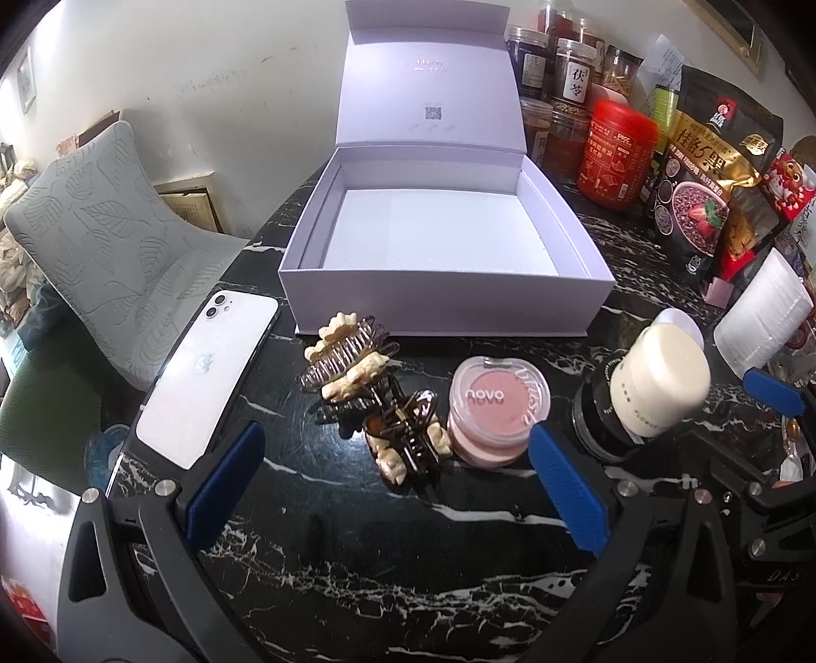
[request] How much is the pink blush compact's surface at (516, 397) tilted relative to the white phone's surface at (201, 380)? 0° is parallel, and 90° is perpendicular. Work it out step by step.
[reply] Normal (right, down, forward): [-0.02, -0.59, -0.81]
Other normal: [0.03, -0.59, -0.81]
Result: 3°
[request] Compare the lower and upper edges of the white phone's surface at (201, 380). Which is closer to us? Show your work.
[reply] Normal (right, down, forward): [0.03, -0.59, -0.81]
Result: The lower edge
